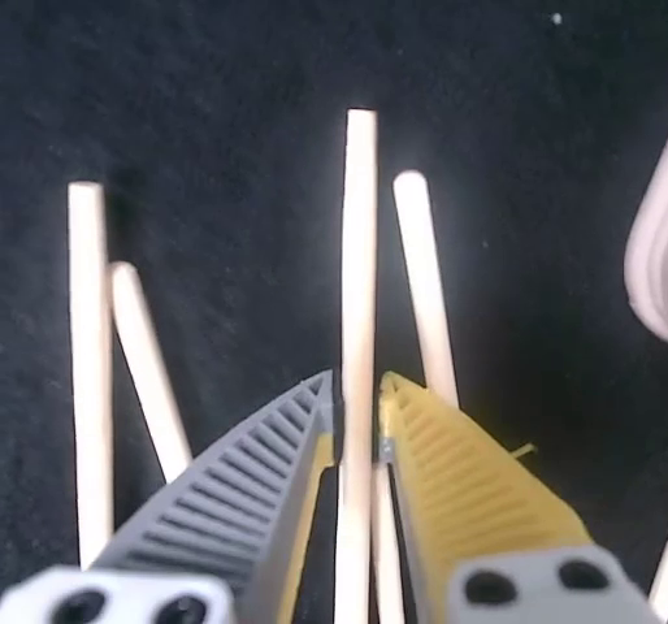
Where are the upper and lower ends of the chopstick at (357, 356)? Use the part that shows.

(361, 109) and (352, 623)

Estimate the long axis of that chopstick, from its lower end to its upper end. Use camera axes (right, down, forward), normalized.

x=0.00, y=-0.94, z=-0.35

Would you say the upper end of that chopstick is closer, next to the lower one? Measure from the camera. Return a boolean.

True

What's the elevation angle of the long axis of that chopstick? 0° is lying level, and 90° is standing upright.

0 deg.

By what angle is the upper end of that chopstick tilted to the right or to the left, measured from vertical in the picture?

1 deg to the right.

